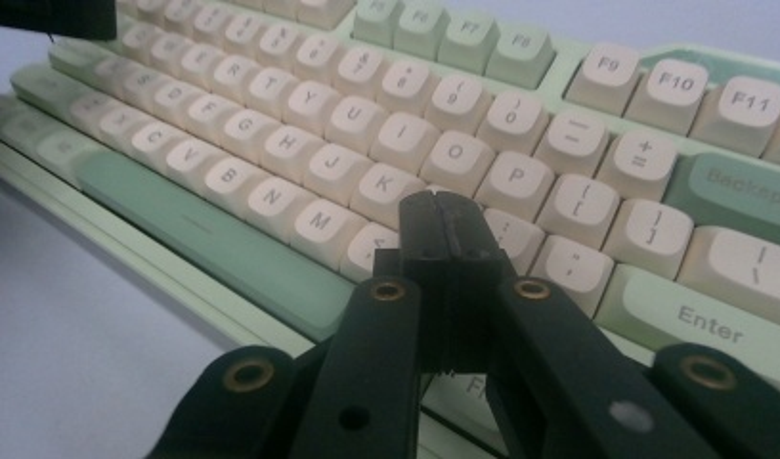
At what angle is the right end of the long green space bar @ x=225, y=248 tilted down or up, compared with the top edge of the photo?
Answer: Down by 32 deg.
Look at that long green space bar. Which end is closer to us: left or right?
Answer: Right.
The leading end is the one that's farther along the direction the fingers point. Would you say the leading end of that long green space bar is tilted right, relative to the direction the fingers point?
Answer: No.
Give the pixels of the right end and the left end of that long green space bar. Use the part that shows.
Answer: x=341, y=319 and x=84, y=160
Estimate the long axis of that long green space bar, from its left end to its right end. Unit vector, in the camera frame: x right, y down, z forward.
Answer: (0.83, 0.42, -0.36)
